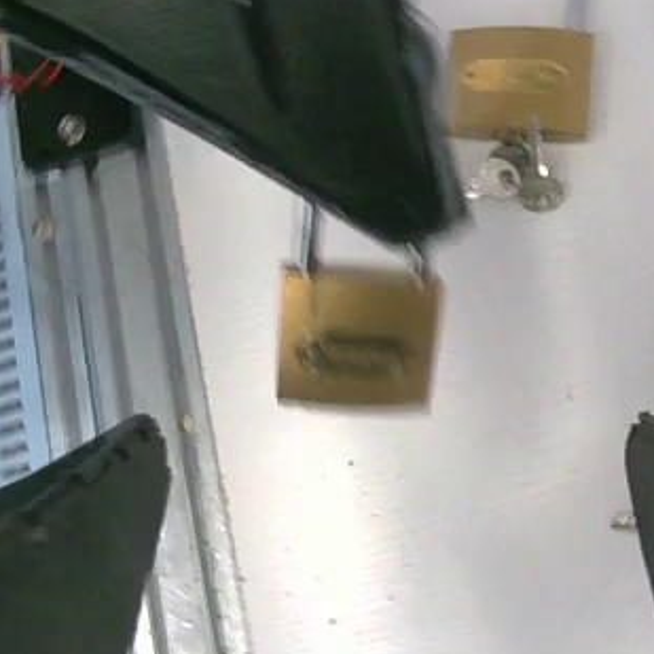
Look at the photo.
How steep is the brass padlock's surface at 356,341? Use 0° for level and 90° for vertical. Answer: 36 degrees
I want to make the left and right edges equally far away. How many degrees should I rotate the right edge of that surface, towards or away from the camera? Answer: Turn it towards the camera by 6 degrees
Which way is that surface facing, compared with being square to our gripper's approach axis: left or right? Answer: Right
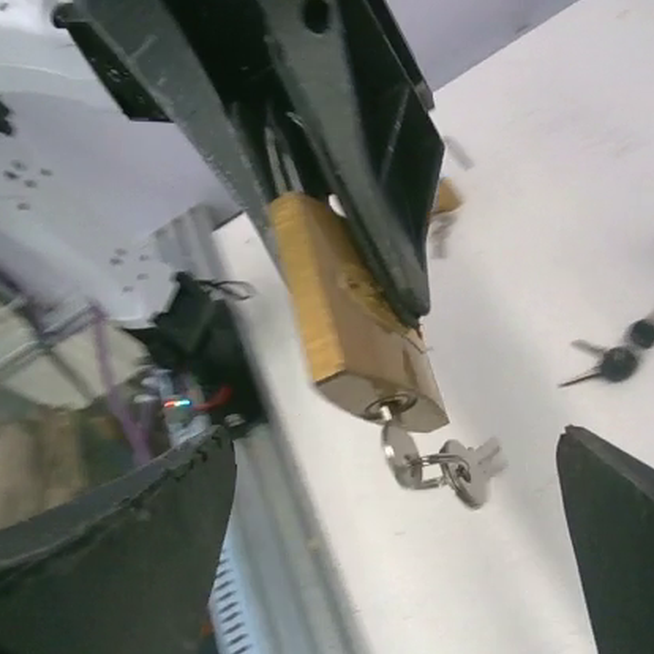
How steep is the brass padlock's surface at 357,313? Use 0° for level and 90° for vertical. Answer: 75 degrees
